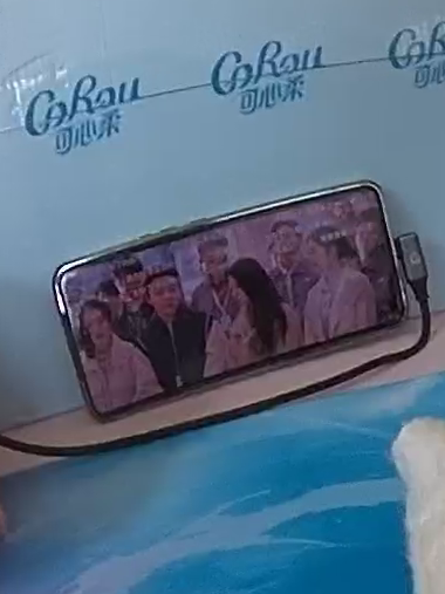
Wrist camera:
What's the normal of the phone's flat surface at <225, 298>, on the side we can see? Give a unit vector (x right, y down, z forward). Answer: x=0.14, y=0.00, z=-0.99
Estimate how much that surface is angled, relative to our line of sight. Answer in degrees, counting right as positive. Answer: 8
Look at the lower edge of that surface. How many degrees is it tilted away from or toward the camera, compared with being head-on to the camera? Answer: 0°
